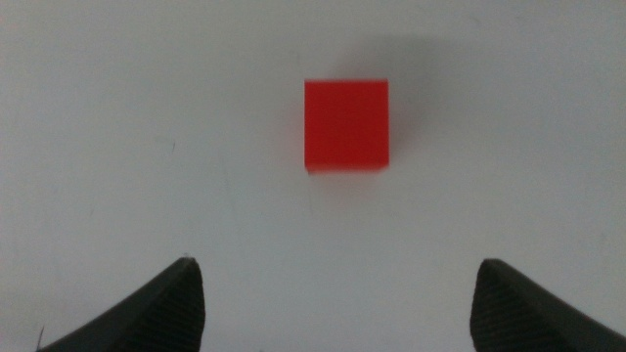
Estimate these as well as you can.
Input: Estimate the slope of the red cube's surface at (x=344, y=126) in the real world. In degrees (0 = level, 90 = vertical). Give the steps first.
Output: Normal (right, down, forward): x=-0.02, y=0.00, z=-1.00
Up: x=-0.01, y=-0.08, z=-1.00
Result: 5°
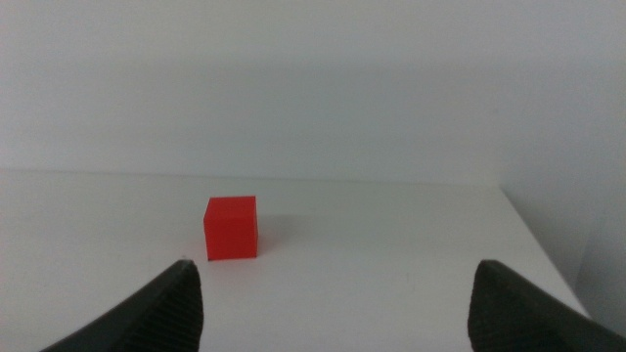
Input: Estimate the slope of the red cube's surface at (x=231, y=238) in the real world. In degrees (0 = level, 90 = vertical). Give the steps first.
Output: Normal (right, down, forward): x=0.13, y=0.44, z=-0.89
Up: x=0.01, y=-0.92, z=-0.40
Result: 87°
